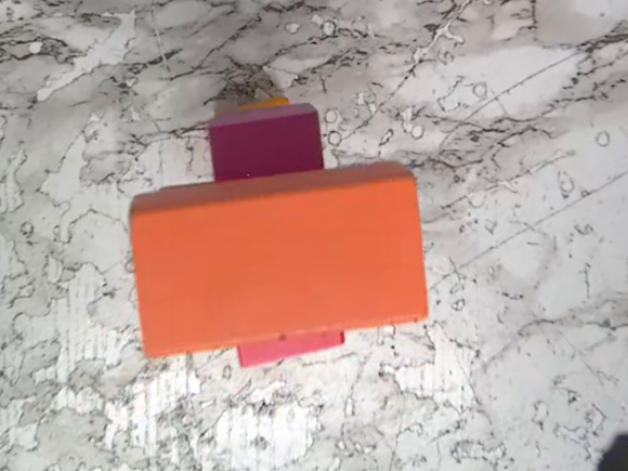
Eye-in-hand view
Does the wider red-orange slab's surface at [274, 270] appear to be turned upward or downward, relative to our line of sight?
downward
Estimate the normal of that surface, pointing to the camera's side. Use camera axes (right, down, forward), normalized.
[0.15, 0.28, -0.95]
